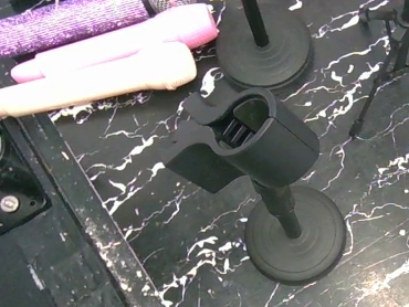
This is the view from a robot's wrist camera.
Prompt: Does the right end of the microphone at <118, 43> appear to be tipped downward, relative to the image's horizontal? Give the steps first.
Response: Ends: right <213, 16>; left <10, 73>
Result: Nope

